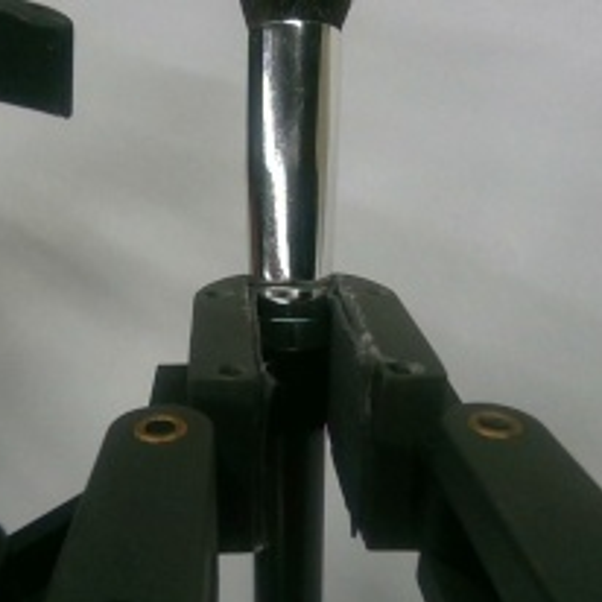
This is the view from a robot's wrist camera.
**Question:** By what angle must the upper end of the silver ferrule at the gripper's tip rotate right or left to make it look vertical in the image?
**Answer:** Turn it left by 2 degrees.

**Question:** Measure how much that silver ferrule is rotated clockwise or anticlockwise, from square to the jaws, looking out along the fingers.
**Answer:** 0 degrees.

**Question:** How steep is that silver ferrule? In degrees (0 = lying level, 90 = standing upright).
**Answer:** 37 degrees.

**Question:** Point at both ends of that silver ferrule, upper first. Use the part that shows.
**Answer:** (x=297, y=21) and (x=289, y=282)

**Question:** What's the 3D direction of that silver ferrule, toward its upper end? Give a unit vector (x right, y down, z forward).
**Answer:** (0.03, -0.99, -0.16)

